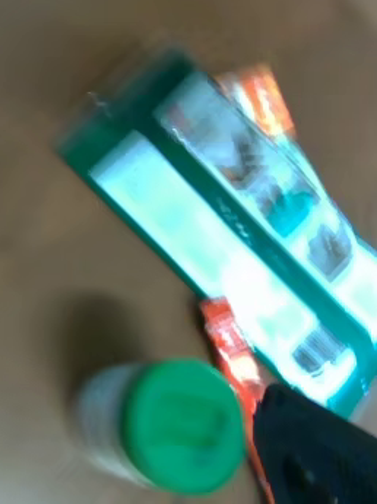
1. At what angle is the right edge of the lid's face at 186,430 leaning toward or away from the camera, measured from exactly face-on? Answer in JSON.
{"direction": "away", "degrees": 32}
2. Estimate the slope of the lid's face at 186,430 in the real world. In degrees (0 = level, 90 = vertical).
0 degrees
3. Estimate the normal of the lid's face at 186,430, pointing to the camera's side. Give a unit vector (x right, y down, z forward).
(0.53, -0.29, -0.79)
